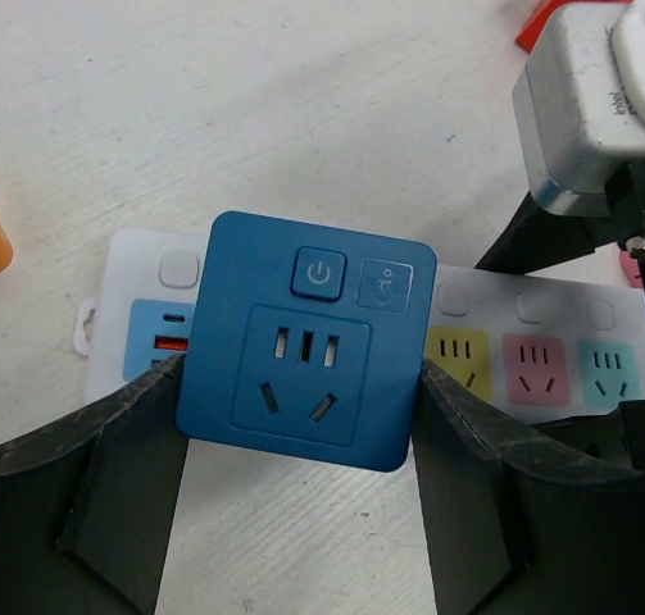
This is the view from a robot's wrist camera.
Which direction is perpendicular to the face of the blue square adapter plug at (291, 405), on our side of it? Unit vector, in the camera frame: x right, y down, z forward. [0.01, -0.13, -0.99]
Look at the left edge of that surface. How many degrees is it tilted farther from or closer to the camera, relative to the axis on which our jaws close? 1 degree closer
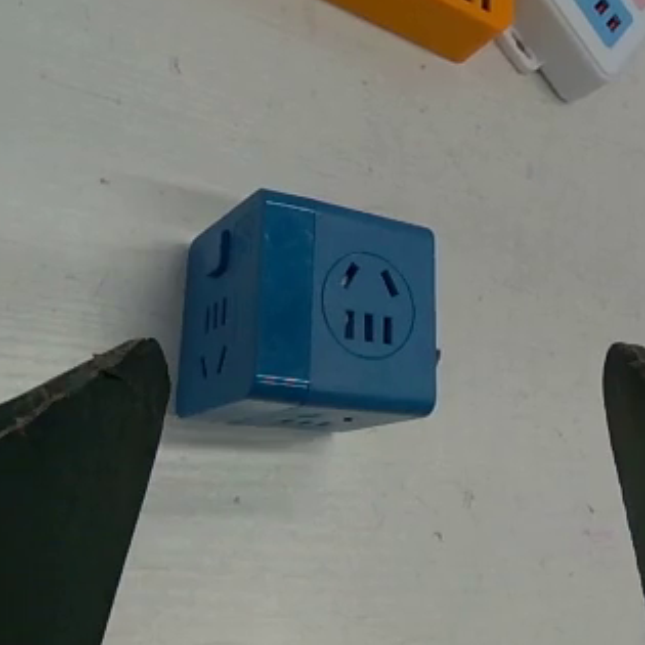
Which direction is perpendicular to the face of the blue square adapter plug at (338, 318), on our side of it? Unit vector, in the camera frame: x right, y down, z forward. [0.45, -0.20, -0.87]
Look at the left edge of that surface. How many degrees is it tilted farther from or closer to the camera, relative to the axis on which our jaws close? 33 degrees closer
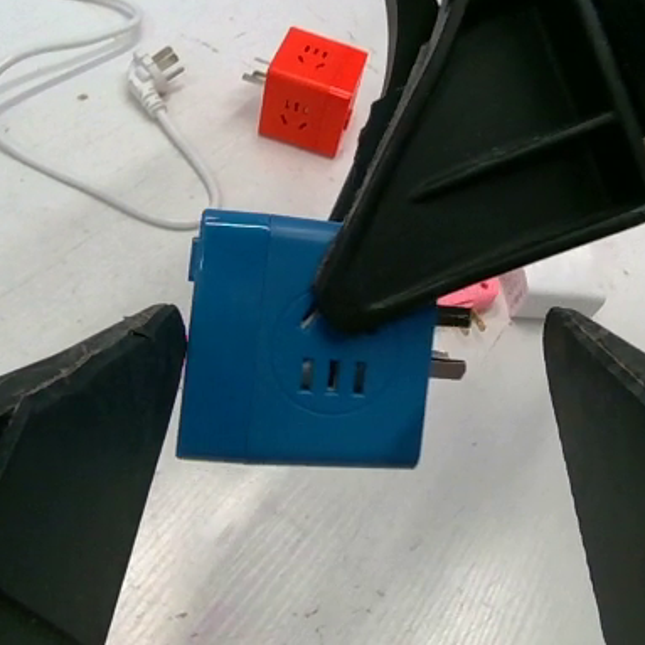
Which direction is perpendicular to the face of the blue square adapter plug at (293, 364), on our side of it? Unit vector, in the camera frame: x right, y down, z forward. [0.07, 0.09, -0.99]
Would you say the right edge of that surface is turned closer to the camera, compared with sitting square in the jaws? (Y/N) N
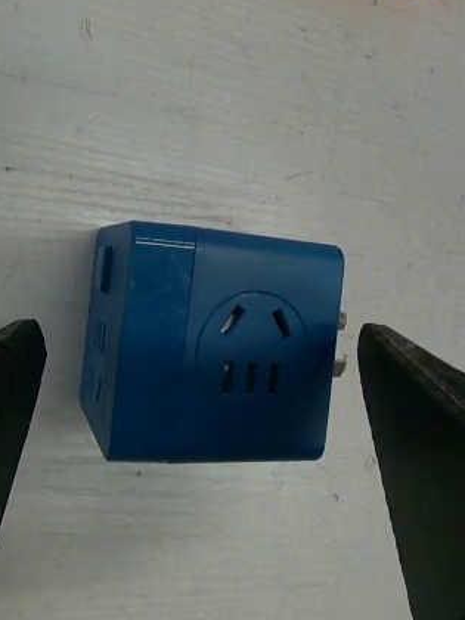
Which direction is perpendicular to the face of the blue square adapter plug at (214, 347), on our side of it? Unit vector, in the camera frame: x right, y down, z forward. [0.33, 0.09, -0.94]
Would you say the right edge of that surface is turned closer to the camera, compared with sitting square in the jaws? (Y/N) N
